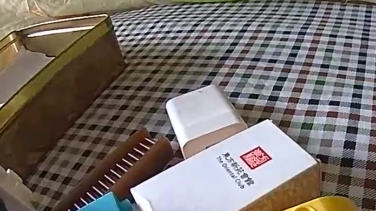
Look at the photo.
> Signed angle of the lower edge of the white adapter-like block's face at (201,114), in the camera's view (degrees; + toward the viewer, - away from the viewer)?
54
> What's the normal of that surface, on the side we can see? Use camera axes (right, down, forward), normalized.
(-0.25, -0.81, -0.54)
